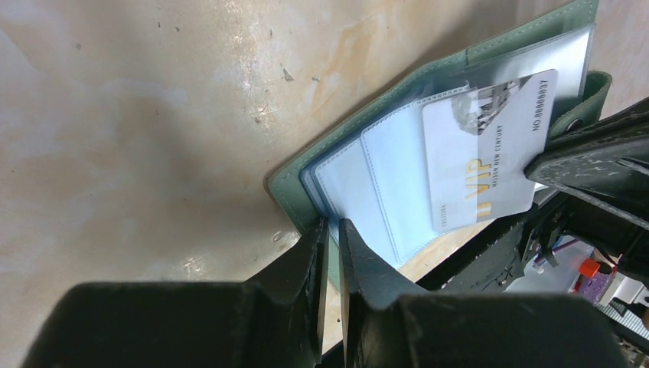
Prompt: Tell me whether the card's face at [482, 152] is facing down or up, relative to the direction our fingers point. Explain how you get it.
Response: Normal (right, down, forward): x=0.05, y=0.64, z=-0.77
Fingers: x=0.01, y=-0.76, z=0.65
Result: Up.

